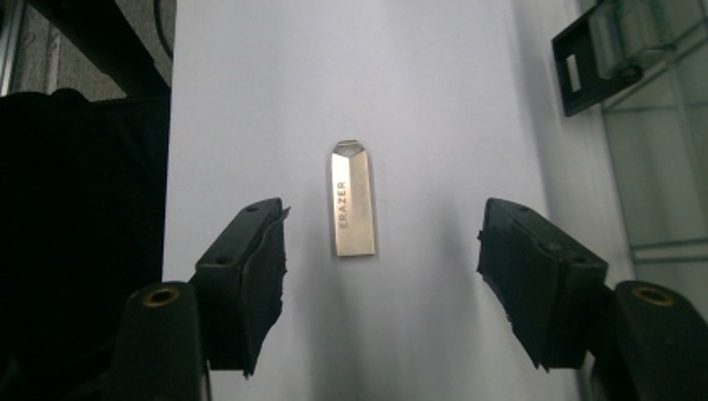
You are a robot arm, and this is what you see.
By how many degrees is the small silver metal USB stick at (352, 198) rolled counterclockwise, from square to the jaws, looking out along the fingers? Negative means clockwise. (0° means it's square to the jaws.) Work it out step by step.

Ends: upper (349, 140); lower (355, 255)
Axis, lower to upper (right, down, forward): [-0.05, -0.98, 0.19]
Fingers: [-0.01, -0.29, 0.96]
Result: 3

